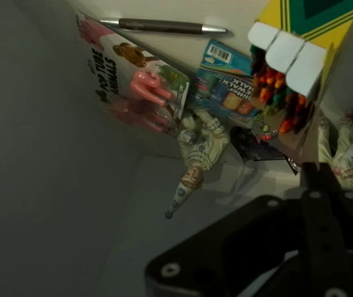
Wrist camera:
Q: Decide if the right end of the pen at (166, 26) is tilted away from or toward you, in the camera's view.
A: toward
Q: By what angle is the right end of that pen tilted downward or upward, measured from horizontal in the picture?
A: down by 4°
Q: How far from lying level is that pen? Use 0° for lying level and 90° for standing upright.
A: 0°
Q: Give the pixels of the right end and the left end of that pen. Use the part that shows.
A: (226, 31) and (99, 21)
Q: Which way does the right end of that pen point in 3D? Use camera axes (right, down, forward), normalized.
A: [0.92, 0.11, -0.37]
